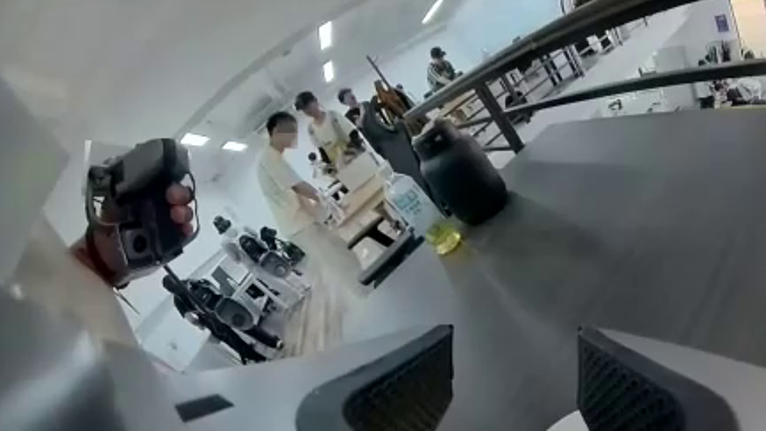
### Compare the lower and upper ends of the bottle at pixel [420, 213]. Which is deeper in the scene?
Lower.

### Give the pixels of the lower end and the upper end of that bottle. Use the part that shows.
[454, 248] and [386, 176]

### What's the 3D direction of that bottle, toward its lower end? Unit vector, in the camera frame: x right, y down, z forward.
(0.68, 0.67, 0.30)

